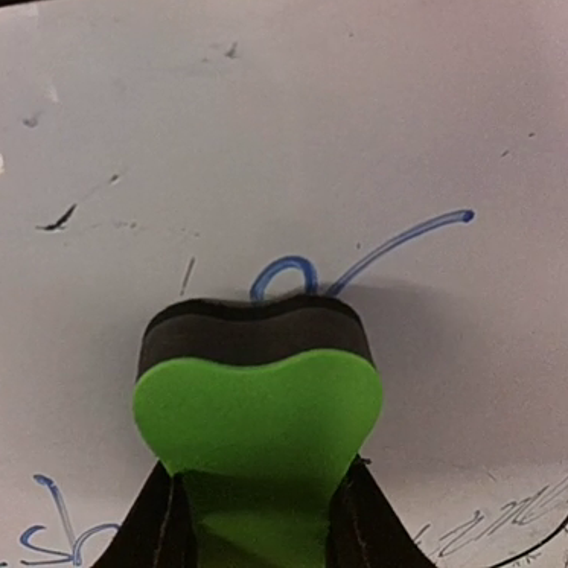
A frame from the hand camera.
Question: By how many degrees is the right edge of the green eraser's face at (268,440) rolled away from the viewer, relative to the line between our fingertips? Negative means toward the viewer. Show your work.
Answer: Normal (right, down, forward): x=0.08, y=0.41, z=-0.91
Line between the fingertips: x=1.00, y=-0.03, z=0.05
Result: 1

